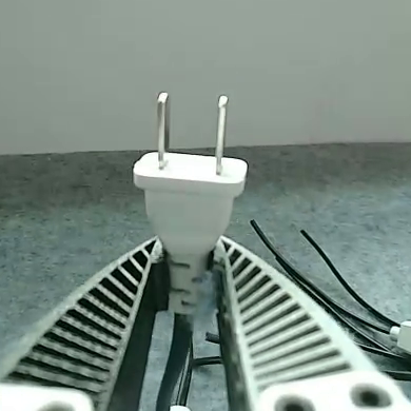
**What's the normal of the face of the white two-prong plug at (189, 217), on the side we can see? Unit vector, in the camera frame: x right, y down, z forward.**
x=-0.11, y=0.64, z=-0.76

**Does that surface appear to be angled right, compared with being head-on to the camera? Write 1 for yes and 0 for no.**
0

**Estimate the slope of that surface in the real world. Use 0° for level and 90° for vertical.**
80°

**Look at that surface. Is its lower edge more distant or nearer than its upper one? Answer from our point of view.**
more distant

